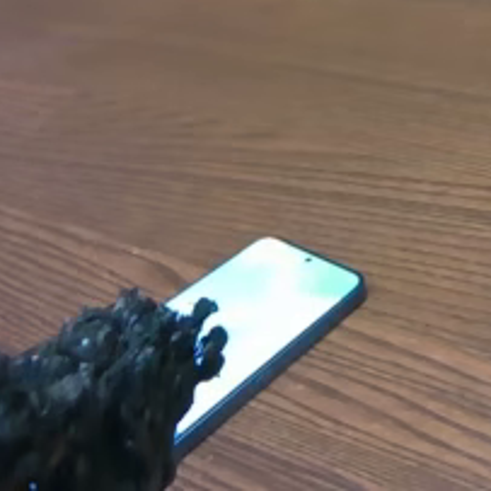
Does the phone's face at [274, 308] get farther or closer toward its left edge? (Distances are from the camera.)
farther

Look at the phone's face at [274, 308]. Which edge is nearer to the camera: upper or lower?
lower

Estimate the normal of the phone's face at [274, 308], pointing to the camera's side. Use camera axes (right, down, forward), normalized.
(-0.25, -0.79, -0.55)

